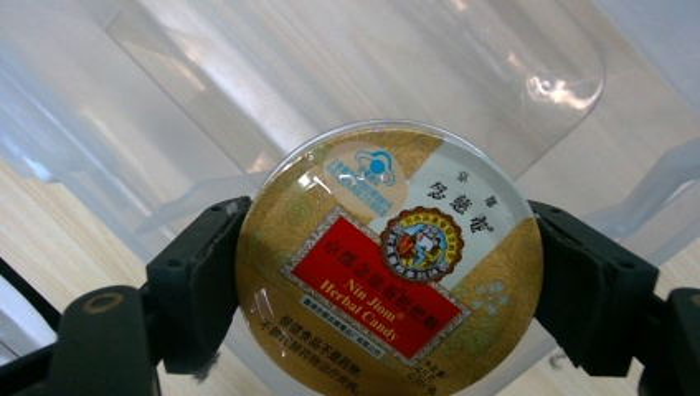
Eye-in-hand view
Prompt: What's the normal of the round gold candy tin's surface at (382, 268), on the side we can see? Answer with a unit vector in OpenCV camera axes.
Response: x=-0.03, y=0.23, z=-0.97

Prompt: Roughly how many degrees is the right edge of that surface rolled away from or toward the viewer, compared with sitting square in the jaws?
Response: 2 degrees toward the viewer

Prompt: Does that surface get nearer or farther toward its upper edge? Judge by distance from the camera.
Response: nearer

